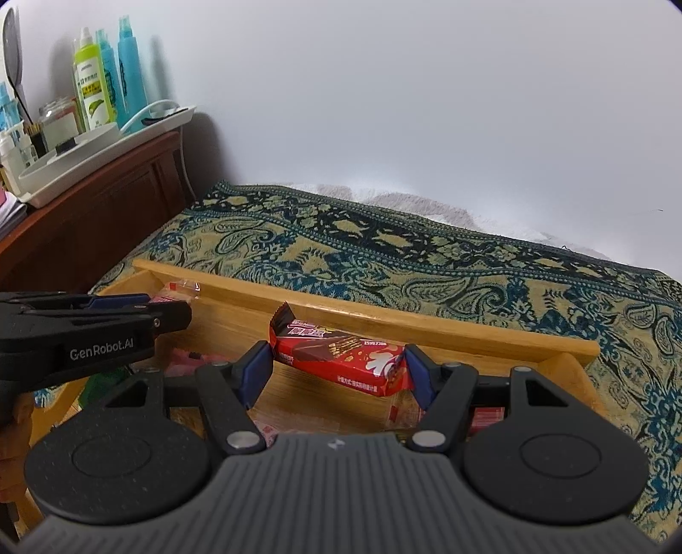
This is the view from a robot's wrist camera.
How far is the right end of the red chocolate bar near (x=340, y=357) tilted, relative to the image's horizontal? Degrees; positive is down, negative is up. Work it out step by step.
Ends: right (x=413, y=381); left (x=267, y=330)
Result: 19
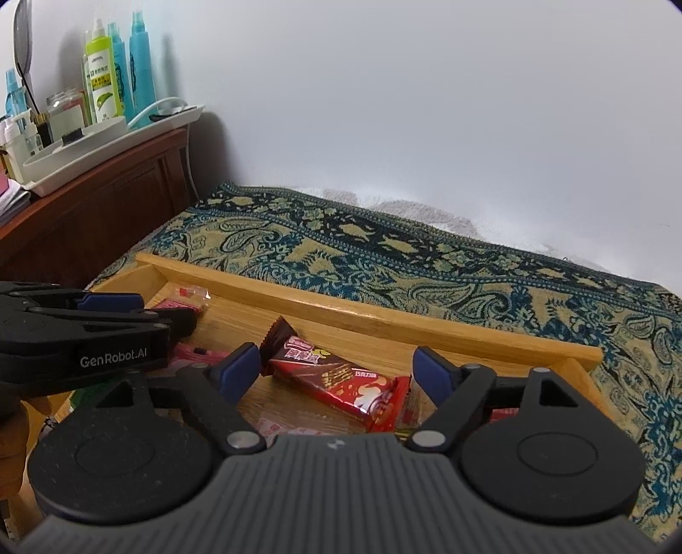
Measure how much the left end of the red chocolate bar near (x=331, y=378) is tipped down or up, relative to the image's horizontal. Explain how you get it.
Ends: left (x=263, y=340); right (x=401, y=413)
Result: up by 28°
